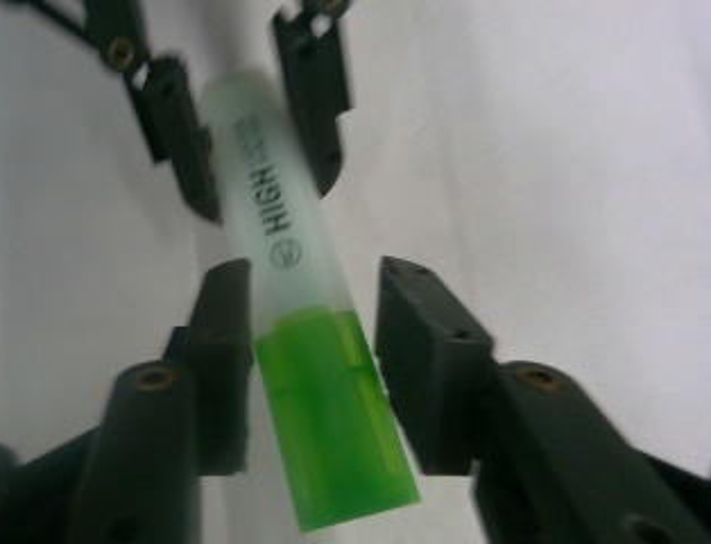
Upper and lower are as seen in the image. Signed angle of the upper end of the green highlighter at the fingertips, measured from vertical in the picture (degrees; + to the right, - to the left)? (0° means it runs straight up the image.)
-16
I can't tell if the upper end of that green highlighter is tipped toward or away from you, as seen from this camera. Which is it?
Away
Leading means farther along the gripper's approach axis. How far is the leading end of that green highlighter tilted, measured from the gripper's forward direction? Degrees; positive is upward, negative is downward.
42
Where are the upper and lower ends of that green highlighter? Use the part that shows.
(236,75) and (361,516)
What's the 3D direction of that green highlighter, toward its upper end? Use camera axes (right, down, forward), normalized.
x=-0.30, y=-0.84, z=0.45
